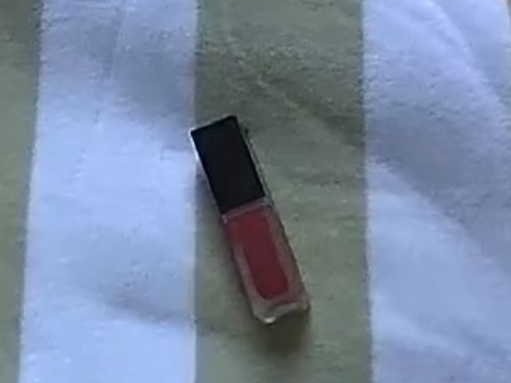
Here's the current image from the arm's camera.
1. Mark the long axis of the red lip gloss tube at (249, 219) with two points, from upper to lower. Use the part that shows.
(211, 122) and (285, 318)
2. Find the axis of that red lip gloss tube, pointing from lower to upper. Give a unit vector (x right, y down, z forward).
x=-0.33, y=-0.89, z=0.32
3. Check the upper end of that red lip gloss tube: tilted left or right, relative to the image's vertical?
Left.
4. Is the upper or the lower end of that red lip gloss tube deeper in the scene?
The upper end.
